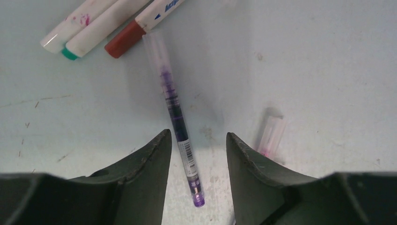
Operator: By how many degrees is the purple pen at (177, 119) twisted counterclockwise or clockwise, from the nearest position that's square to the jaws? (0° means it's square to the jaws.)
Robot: 18° CCW
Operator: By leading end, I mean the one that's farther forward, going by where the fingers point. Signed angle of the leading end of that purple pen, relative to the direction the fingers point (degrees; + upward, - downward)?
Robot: 49
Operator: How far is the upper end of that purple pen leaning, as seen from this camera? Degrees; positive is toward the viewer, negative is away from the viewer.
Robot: 11
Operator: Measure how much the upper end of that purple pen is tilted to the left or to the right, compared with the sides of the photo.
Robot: 15° left
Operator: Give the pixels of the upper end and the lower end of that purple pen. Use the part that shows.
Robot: (153, 31) and (201, 206)
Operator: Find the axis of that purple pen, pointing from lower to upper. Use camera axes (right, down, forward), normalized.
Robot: (-0.25, -0.96, -0.15)
